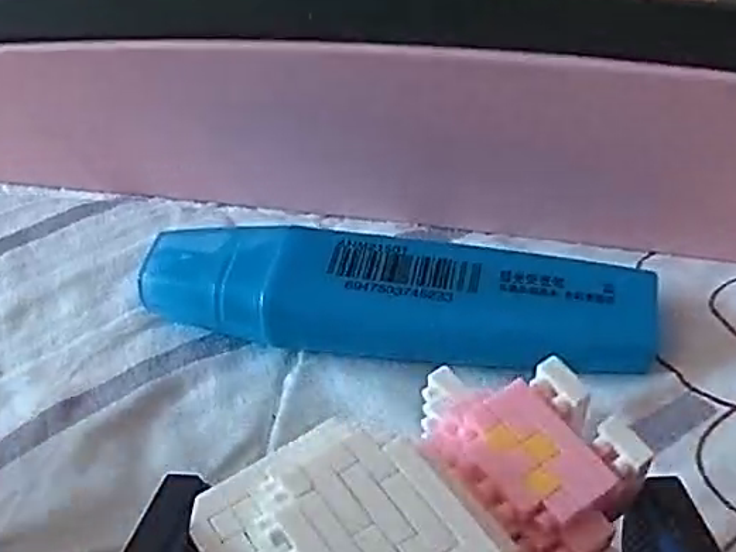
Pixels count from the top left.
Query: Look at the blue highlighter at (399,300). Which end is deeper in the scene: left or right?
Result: Left.
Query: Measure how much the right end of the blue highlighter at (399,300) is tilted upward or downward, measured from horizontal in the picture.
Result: 6° down.
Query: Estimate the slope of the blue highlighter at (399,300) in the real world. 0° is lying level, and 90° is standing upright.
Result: 4°.
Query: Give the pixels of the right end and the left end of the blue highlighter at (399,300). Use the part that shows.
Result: (662,325) and (137,273)
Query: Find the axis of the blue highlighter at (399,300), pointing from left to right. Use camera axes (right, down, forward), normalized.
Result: [0.98, 0.09, -0.20]
